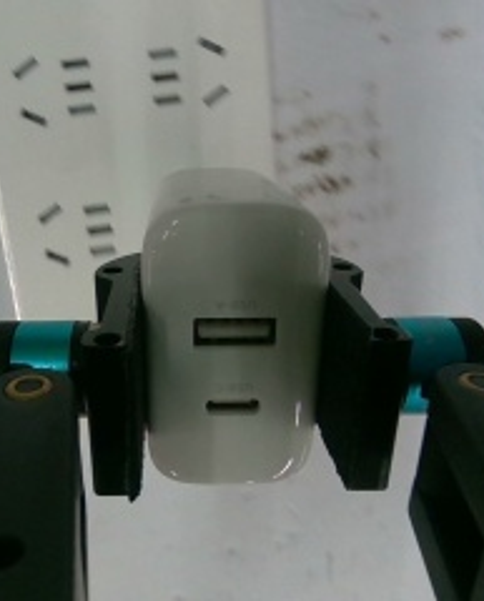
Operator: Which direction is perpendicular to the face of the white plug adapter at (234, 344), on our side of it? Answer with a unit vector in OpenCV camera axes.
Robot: (0.12, 0.29, -0.95)
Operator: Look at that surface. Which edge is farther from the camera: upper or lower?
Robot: The lower edge.
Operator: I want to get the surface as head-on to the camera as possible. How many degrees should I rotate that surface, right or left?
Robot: Turn it 6° left.
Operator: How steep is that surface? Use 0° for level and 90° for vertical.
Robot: 4°.
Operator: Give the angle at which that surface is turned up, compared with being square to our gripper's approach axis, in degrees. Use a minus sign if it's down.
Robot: 1
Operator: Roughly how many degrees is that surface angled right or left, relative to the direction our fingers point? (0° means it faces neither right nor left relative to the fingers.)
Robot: 1° left.
